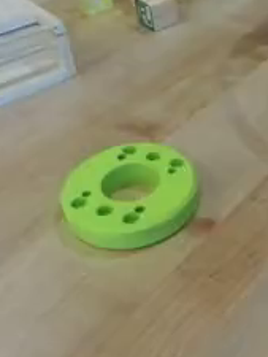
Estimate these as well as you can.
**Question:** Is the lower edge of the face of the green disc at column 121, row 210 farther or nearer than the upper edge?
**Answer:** nearer

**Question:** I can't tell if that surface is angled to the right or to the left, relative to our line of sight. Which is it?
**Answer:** to the left

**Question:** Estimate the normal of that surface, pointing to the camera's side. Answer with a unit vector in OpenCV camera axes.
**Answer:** [-0.16, -0.73, -0.66]

